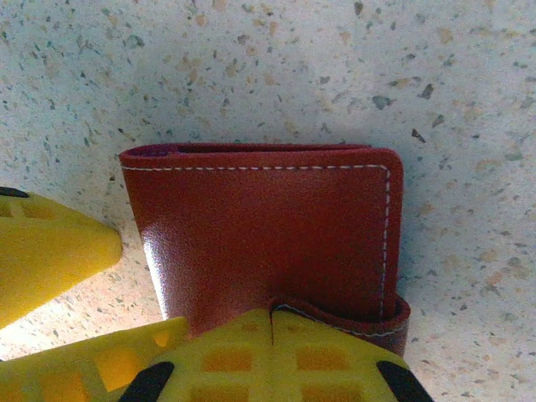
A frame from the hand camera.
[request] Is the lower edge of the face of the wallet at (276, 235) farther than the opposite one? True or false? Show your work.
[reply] Normal (right, down, forward): (-0.30, 0.39, -0.87)
Result: True.
